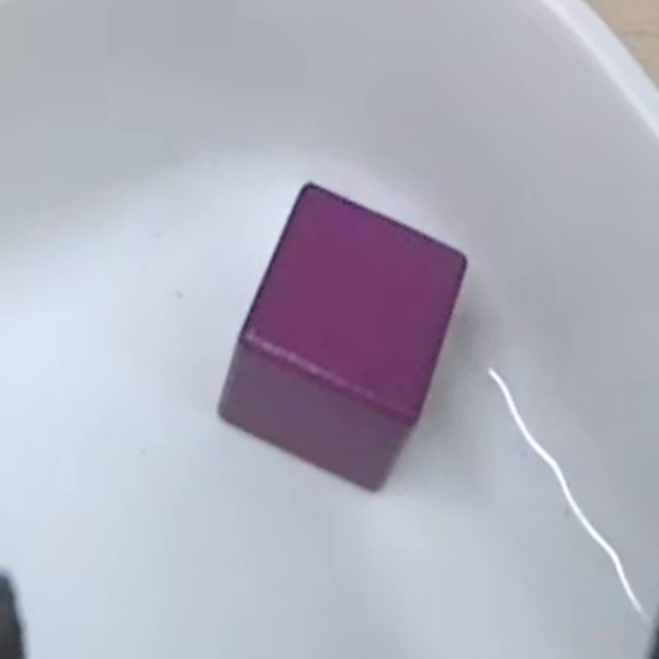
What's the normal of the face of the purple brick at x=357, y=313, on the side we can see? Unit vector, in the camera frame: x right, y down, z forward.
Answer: [0.16, -0.40, -0.90]
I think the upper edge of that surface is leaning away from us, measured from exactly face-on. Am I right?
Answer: yep
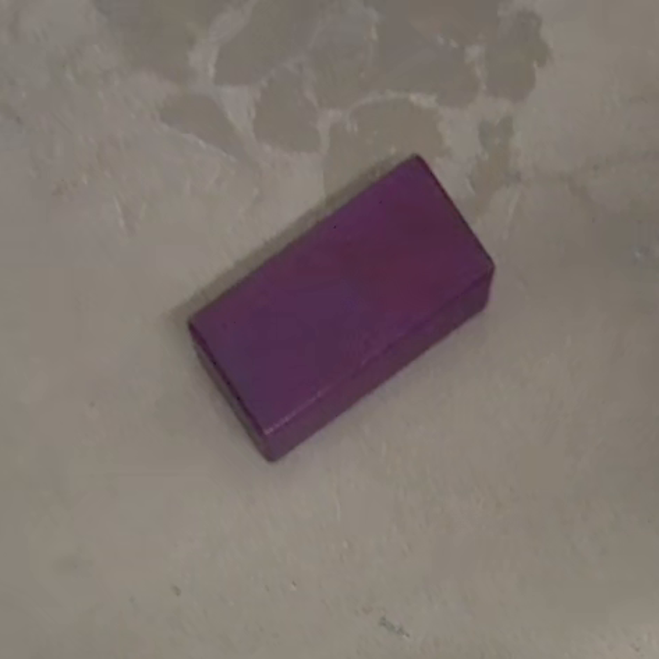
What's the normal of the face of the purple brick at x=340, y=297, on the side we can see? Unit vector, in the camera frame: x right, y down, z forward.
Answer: [-0.03, -0.46, -0.89]
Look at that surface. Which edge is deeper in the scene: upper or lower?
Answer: upper
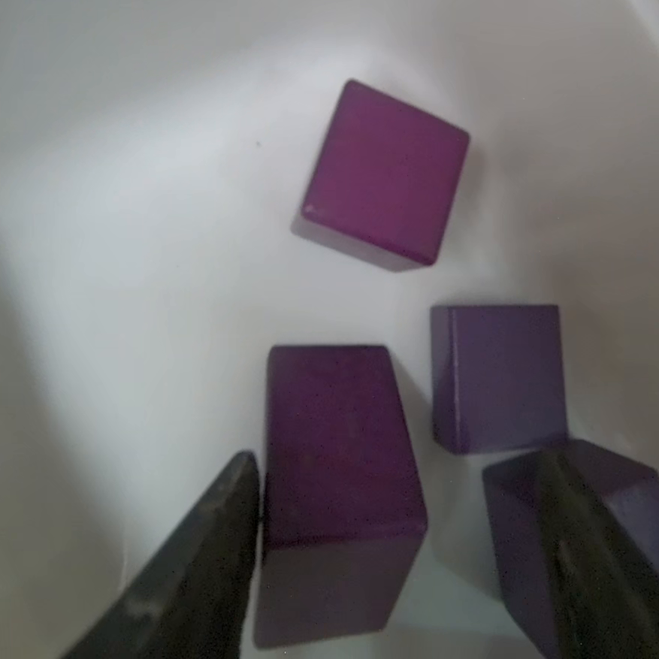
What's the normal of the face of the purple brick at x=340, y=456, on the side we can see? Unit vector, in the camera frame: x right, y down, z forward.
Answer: [0.14, -0.59, -0.79]
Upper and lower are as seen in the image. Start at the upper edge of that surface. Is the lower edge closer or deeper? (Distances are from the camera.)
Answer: closer
